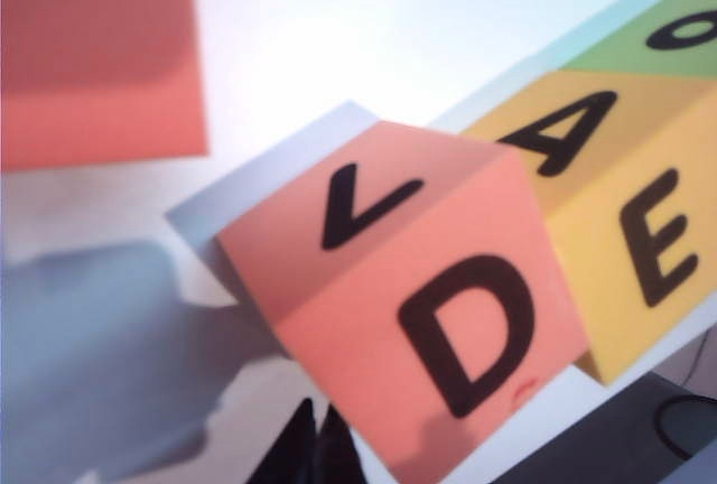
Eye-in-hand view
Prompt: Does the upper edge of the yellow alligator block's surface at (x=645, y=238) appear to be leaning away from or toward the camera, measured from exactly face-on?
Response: Toward.

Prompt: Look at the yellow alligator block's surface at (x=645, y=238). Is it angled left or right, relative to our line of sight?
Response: Right.

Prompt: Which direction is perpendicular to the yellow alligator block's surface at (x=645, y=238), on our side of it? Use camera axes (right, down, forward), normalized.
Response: (0.39, 0.30, -0.87)

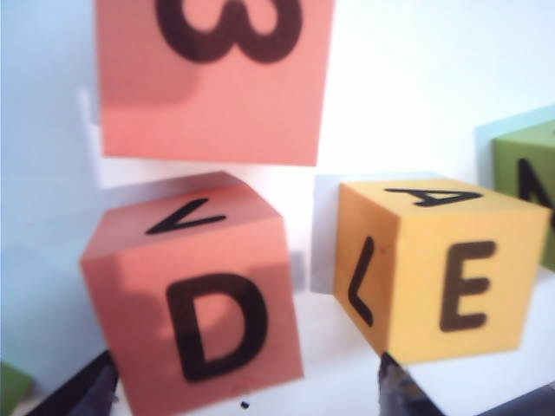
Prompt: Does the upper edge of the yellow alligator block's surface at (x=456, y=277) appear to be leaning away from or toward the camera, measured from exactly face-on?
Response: Toward.

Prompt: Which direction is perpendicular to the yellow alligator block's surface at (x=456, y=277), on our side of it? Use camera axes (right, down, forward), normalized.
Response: (0.18, 0.26, -0.95)

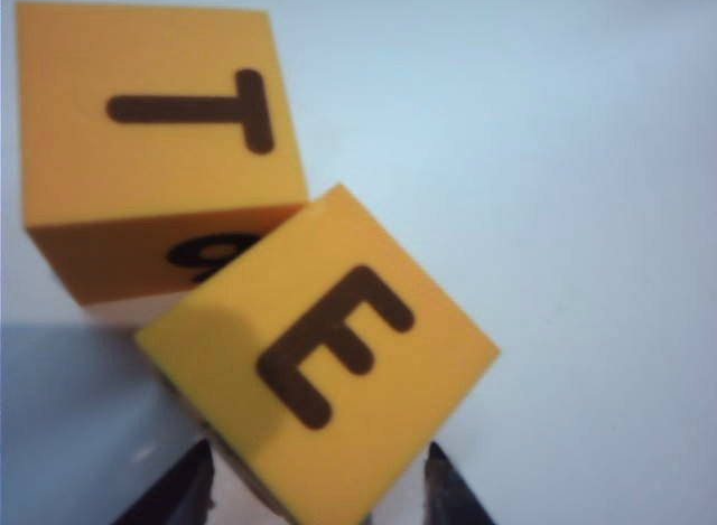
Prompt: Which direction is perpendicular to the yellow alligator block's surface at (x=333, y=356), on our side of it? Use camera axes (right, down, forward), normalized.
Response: (0.29, -0.33, -0.90)

